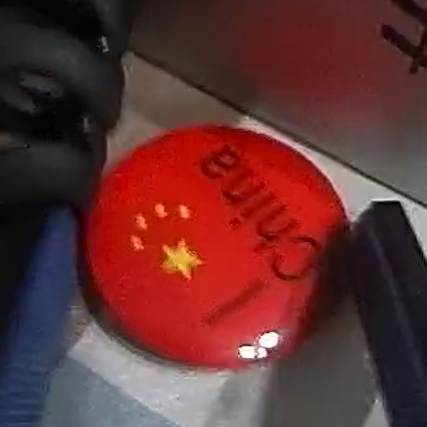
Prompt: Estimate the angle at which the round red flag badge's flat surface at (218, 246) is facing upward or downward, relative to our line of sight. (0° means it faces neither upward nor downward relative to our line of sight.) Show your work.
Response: Normal (right, down, forward): (0.07, -0.38, -0.92)
Result: 20 deg up.

